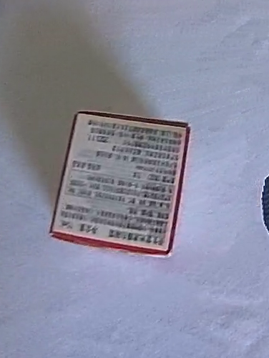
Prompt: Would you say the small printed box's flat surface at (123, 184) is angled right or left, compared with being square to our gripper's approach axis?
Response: left

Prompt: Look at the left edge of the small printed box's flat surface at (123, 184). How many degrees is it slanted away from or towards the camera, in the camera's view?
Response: 5 deg away

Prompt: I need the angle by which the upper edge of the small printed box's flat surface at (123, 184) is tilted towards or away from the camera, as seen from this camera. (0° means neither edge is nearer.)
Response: 8 deg away

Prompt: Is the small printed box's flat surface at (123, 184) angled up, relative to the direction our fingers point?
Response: yes

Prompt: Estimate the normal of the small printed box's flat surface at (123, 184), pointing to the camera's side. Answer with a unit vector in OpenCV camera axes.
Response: [-0.06, -0.15, -0.99]

